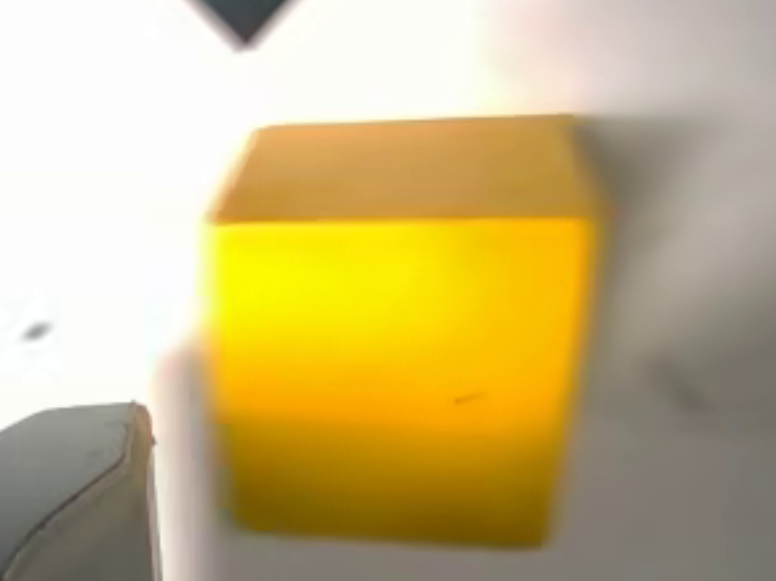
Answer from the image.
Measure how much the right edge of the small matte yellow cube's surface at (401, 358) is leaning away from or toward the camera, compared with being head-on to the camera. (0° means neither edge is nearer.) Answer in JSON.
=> {"direction": "toward", "degrees": 3}
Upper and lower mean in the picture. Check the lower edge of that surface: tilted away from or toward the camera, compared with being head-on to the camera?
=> Away.
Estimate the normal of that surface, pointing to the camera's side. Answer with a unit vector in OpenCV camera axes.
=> x=-0.06, y=0.34, z=-0.94
